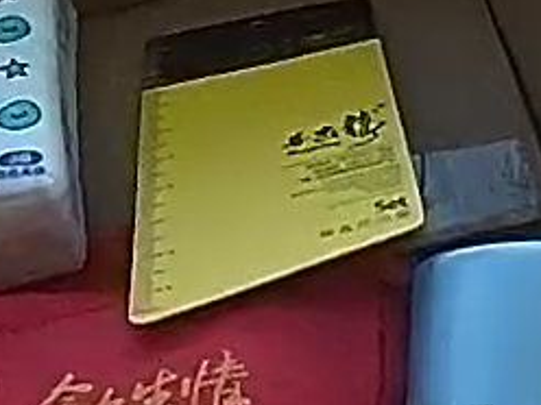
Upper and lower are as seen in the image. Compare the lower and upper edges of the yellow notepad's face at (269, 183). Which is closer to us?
Lower
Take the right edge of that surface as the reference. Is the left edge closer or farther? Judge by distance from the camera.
Farther
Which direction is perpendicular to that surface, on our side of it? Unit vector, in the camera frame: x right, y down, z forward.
[-0.25, -0.79, -0.56]
